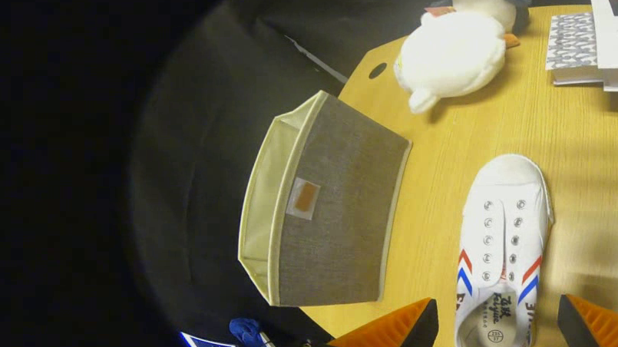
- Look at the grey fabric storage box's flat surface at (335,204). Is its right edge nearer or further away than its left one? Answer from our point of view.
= further away
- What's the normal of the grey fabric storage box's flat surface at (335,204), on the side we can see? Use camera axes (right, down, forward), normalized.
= x=0.49, y=-0.04, z=-0.87
